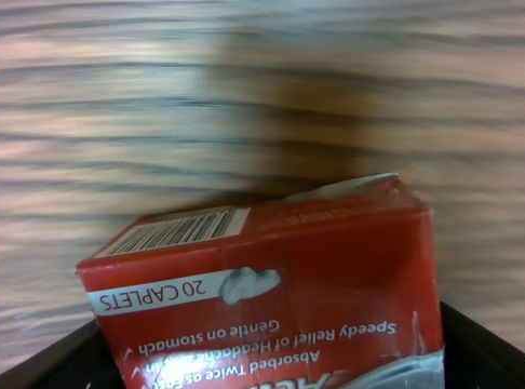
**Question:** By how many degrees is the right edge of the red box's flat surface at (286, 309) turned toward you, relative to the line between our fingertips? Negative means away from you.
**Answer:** 0

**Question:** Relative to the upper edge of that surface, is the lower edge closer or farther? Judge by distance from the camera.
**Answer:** farther

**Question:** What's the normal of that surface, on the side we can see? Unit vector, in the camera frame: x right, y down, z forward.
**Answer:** x=-0.05, y=0.20, z=-0.98

